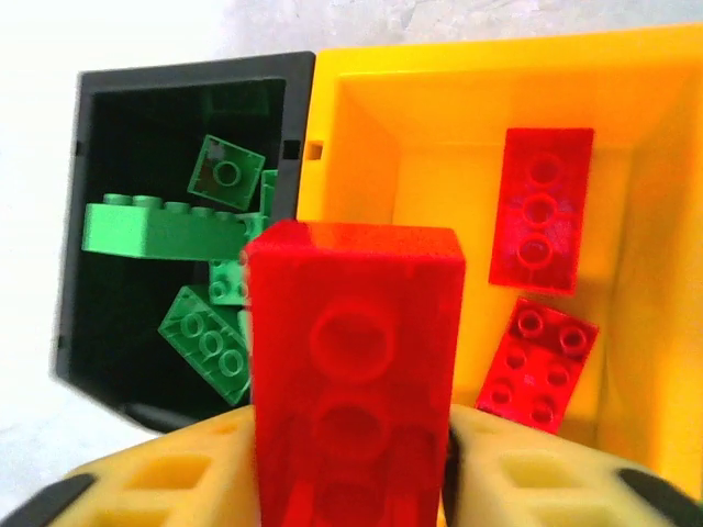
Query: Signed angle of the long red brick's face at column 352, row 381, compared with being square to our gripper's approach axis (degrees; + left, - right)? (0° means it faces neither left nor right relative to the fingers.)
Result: 2
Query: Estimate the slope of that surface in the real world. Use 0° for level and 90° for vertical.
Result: 27°.
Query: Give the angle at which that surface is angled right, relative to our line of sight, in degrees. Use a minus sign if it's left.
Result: -2
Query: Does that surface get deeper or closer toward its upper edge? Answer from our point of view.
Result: Closer.
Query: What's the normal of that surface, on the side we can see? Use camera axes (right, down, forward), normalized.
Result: [-0.04, 0.30, -0.95]
